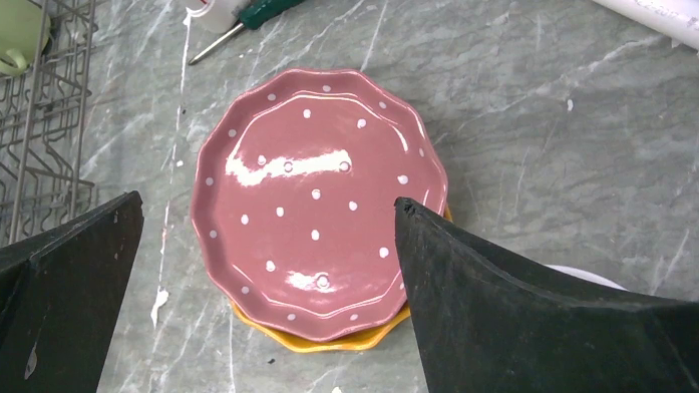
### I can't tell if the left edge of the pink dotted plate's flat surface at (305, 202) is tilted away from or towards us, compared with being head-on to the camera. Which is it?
Away

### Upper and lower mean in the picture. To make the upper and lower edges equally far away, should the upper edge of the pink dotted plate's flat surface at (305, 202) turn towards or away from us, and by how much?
Turn it towards us by 2 degrees

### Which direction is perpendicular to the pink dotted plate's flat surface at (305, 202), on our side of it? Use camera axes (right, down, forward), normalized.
[-0.26, -0.04, -0.97]

